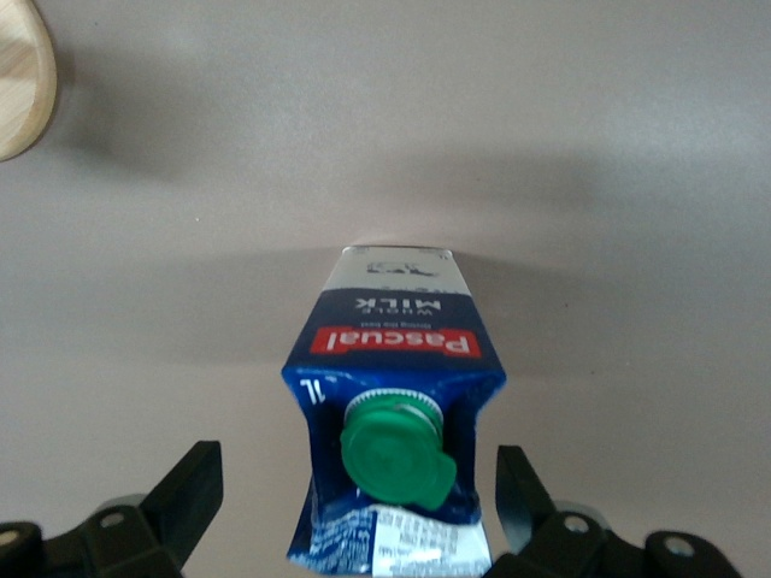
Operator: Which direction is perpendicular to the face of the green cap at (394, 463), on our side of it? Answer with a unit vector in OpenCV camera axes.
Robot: [-0.15, 0.16, -0.98]
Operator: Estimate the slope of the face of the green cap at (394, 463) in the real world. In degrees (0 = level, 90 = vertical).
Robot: 10 degrees.
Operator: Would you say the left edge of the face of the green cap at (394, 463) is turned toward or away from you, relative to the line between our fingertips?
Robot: Away from me.
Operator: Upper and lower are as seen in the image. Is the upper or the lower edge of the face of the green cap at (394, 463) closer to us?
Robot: The upper edge.
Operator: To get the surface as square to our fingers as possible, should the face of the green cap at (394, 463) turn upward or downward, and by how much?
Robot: Turn it 4 degrees upward.
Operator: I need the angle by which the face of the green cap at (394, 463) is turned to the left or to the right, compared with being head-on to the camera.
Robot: 9 degrees to the left.
